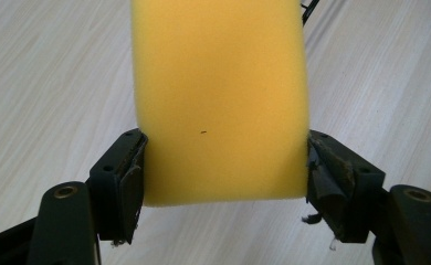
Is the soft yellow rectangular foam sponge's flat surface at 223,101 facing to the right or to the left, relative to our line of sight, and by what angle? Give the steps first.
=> Normal (right, down, forward): (0.01, -0.01, -1.00)
Result: 2 deg right.
